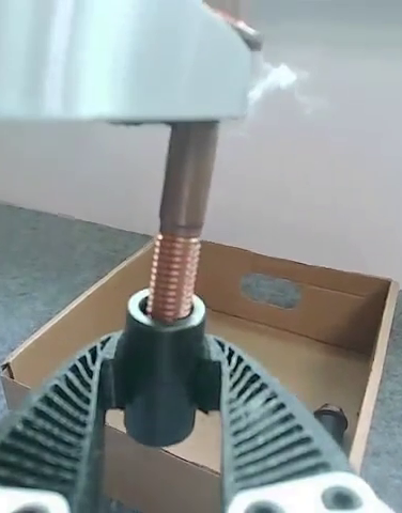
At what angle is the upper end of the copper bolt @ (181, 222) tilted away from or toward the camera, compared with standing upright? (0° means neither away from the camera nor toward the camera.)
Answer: away by 7°
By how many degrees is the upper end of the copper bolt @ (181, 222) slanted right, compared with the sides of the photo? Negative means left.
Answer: 8
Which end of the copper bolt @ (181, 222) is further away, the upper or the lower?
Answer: lower
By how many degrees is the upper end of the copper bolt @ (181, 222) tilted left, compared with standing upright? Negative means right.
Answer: -12
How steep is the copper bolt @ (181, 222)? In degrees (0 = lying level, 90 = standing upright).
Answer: 76°
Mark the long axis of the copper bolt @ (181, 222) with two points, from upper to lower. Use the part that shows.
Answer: (196, 119) and (166, 323)
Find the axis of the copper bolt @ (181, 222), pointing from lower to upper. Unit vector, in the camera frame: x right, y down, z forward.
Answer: [0.15, -0.93, -0.34]
